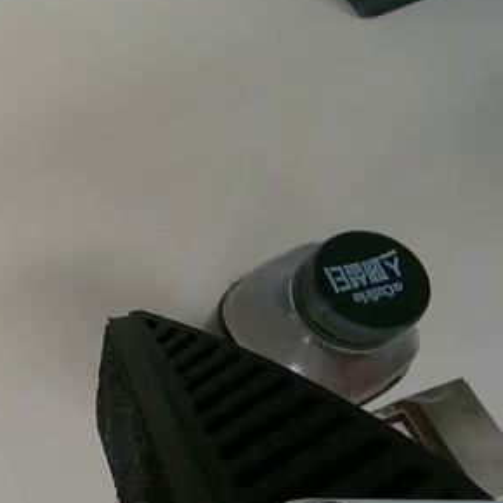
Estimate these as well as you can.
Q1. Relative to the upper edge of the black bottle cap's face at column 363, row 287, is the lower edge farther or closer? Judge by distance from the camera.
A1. Closer

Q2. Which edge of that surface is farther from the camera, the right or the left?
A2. Right

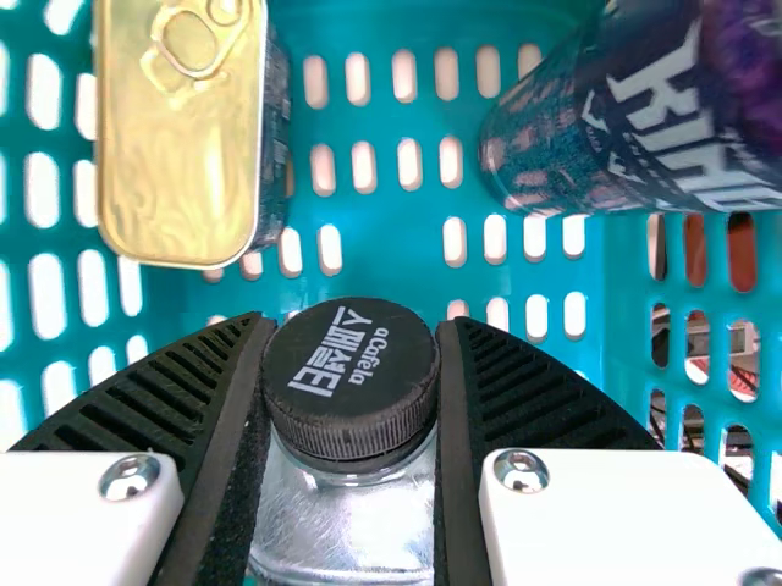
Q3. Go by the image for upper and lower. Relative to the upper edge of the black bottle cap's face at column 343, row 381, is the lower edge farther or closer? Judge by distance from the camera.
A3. Closer

